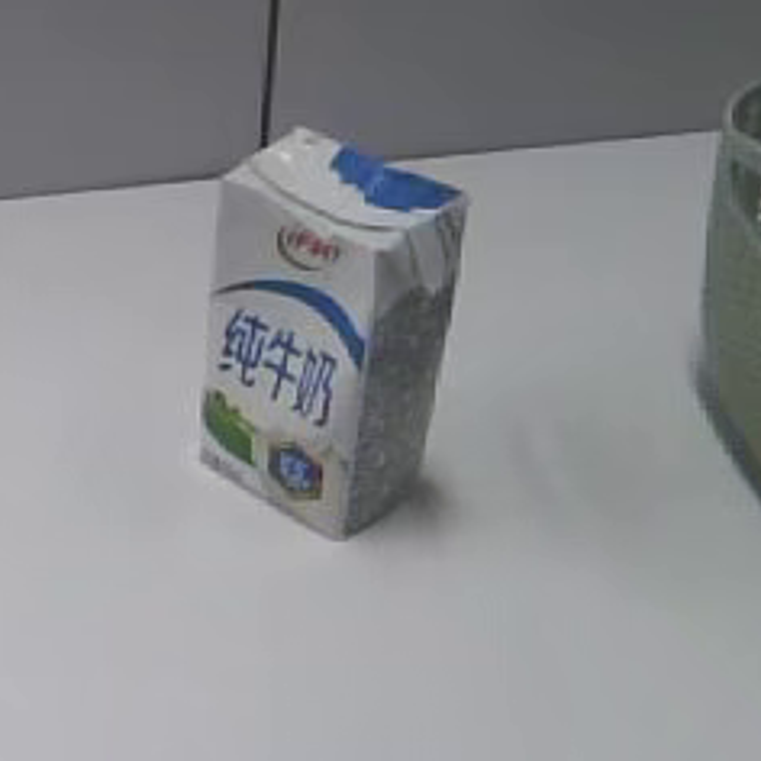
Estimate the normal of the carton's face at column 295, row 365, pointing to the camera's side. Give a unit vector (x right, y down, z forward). [-0.62, 0.41, -0.66]
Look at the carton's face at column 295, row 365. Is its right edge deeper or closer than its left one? Closer.
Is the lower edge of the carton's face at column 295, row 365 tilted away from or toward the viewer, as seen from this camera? Away from the viewer.
